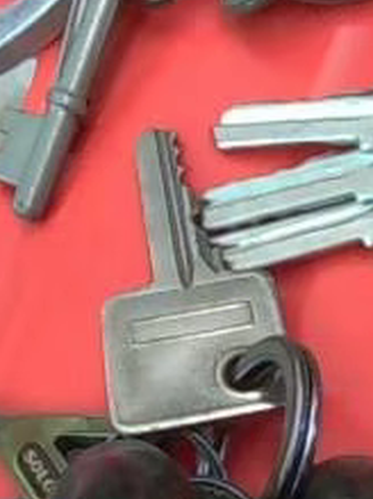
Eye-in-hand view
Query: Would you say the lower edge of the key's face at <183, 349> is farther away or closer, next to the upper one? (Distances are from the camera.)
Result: closer
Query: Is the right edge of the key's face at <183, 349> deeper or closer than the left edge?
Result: closer
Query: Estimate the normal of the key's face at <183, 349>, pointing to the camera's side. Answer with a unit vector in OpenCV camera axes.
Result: [-0.34, -0.62, -0.70]
